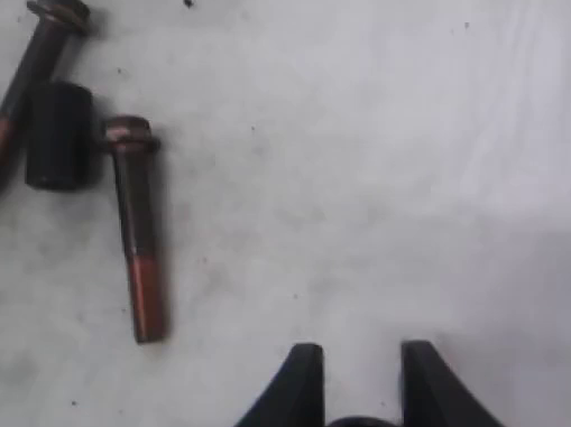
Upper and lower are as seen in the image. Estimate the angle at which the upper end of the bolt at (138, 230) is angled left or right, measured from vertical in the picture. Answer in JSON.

{"direction": "left", "degrees": 7}

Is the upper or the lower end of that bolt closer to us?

the lower end

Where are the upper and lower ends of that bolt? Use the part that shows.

(125, 116) and (151, 342)

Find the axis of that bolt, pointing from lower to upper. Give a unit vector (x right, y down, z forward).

[-0.15, -0.97, 0.19]

